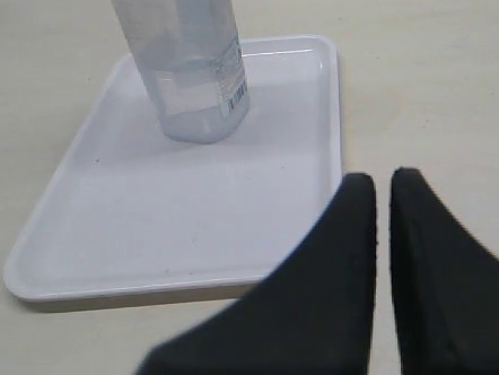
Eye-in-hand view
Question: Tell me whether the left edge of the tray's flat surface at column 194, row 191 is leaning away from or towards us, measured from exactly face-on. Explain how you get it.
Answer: Normal (right, down, forward): x=-0.16, y=-0.70, z=-0.70
Result: away

